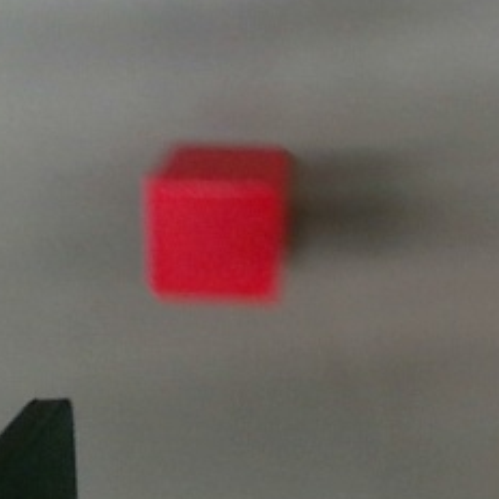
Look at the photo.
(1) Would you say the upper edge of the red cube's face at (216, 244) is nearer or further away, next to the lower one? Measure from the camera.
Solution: Nearer
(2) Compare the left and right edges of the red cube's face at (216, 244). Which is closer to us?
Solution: Right
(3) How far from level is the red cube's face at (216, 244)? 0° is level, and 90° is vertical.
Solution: 2°
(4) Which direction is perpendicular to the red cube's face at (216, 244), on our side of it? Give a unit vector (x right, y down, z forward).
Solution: [-0.13, 0.42, -0.90]
